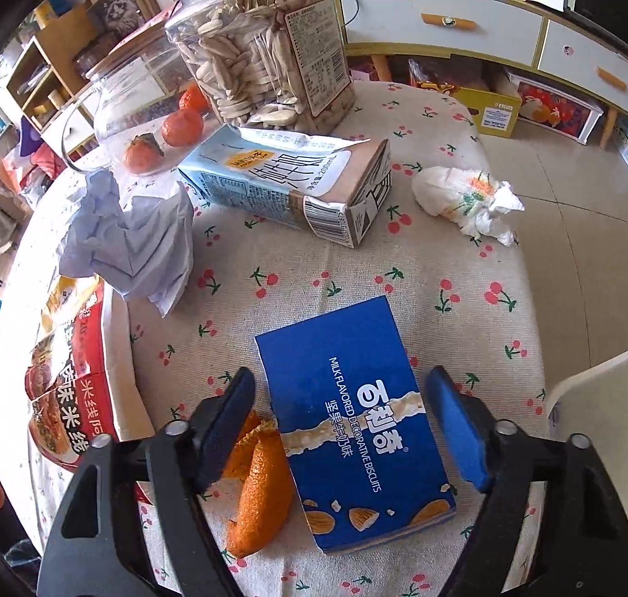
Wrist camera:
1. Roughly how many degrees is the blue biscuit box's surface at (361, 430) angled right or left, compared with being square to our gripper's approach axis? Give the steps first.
Normal (right, down, forward): [-0.17, -0.35, -0.92]
Fingers: [0.09, -0.25, 0.96]
Result: 6 degrees left
